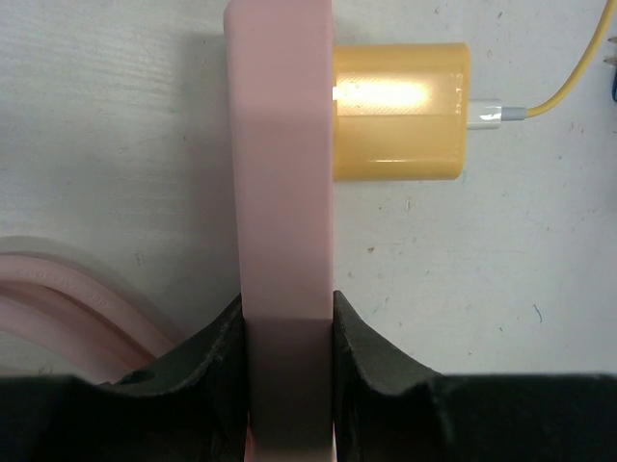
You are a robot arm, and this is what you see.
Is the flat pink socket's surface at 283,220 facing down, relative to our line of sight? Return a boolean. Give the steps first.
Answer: Normal (right, down, forward): x=0.03, y=0.22, z=-0.98
Result: True
